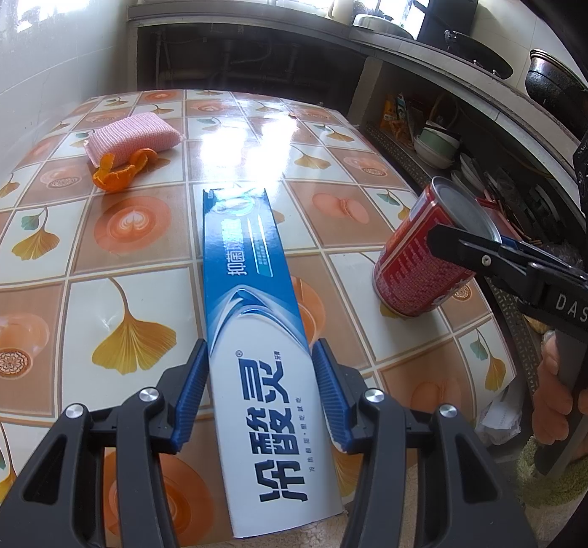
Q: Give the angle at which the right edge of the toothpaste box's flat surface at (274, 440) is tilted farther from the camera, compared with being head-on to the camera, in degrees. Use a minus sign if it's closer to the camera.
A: 9
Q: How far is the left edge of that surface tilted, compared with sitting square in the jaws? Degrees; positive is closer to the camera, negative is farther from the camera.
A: 5
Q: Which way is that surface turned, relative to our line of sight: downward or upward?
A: Up.
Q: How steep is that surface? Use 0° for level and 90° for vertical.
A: 12°.
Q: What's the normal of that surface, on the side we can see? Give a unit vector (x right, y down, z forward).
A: (0.20, -0.74, -0.64)
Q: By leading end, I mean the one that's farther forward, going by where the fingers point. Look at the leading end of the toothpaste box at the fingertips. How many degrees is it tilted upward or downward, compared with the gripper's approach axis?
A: 36° up.
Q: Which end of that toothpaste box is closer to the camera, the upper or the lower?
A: Lower.
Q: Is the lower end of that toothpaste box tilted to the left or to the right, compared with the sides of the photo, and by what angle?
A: 9° right.
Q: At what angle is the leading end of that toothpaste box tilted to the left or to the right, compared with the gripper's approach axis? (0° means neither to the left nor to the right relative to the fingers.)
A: 10° left.
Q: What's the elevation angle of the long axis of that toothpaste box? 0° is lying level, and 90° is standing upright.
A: 5°.
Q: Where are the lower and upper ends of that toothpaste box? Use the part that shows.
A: (290, 532) and (234, 184)
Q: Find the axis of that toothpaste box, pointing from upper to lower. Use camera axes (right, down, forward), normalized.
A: (0.23, 0.75, -0.62)
